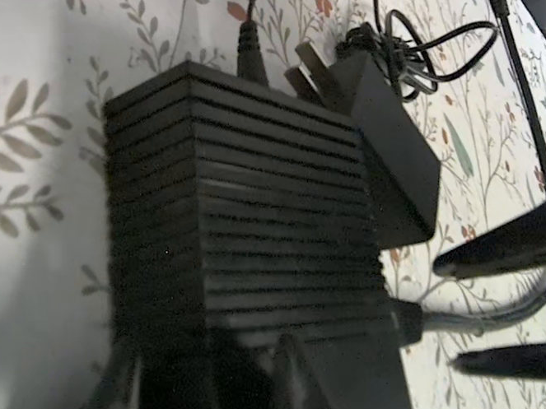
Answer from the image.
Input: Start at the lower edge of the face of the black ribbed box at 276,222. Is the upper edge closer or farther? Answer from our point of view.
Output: Farther.
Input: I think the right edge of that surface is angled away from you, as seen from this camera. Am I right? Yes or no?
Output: Yes.
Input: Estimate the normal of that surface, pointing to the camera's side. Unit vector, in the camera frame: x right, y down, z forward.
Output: (0.78, -0.22, -0.59)
